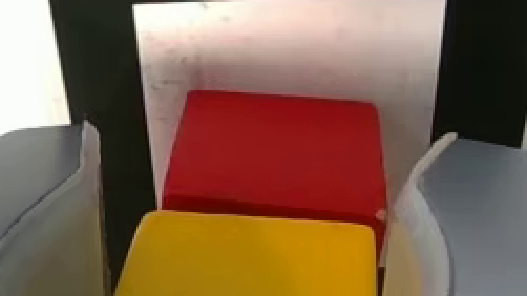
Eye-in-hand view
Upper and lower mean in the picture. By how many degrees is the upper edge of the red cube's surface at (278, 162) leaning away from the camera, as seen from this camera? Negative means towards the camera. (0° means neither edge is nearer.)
56
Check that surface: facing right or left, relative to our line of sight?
Right.
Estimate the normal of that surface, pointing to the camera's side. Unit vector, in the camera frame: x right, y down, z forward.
(0.07, -0.83, -0.55)
